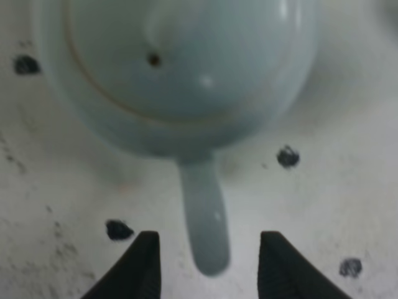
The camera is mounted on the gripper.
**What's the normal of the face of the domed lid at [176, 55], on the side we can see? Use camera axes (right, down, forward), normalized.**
x=0.08, y=0.17, z=-0.98

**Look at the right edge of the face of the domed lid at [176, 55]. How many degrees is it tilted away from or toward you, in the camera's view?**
Away by 1 deg.

